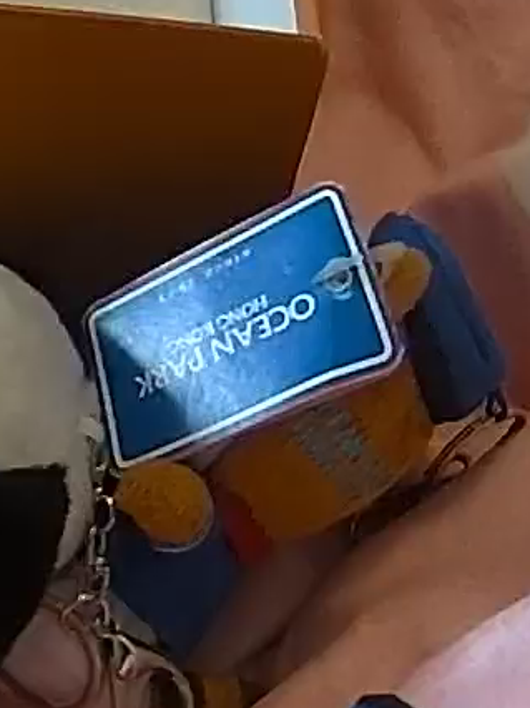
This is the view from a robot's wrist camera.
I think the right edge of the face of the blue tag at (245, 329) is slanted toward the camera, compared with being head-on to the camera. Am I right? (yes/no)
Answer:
yes
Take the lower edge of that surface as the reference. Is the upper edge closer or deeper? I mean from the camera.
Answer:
deeper
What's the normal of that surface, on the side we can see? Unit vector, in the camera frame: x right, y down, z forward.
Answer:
x=-0.41, y=-0.30, z=-0.86
